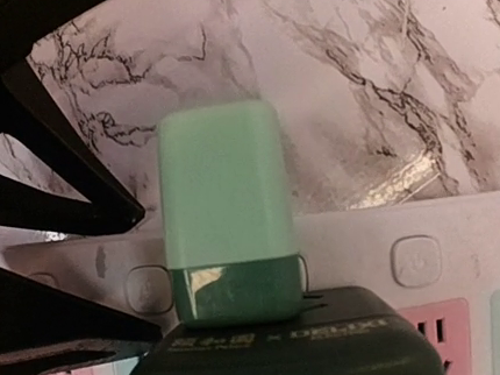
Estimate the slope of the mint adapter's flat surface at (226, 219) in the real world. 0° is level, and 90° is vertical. 1°
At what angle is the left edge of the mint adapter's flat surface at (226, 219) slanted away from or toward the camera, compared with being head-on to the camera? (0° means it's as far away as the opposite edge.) 8° away
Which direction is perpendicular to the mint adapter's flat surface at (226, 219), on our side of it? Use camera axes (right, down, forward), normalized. x=-0.09, y=-0.11, z=-0.99
